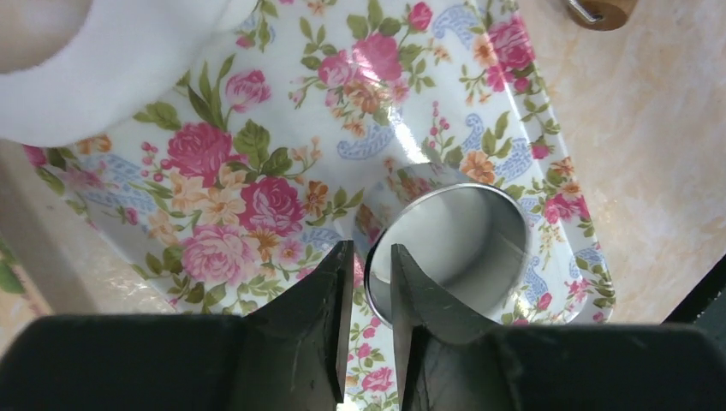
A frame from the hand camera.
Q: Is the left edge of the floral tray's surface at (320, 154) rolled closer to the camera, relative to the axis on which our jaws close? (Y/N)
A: Y
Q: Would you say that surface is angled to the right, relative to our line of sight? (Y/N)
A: Y
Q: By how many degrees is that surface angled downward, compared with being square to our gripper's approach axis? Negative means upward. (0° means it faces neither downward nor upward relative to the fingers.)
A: -36
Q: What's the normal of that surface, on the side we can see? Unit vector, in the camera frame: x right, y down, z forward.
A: [0.33, 0.22, -0.92]
